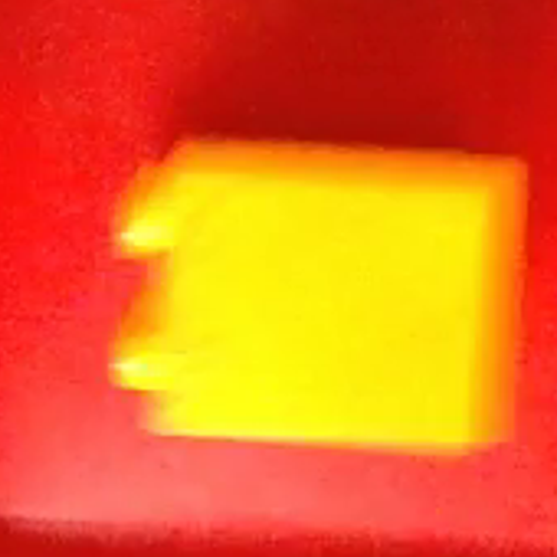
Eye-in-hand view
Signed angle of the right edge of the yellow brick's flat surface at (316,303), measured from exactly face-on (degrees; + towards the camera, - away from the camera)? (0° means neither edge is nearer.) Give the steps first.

Normal (right, down, forward): x=-0.03, y=0.29, z=-0.96
Result: 0

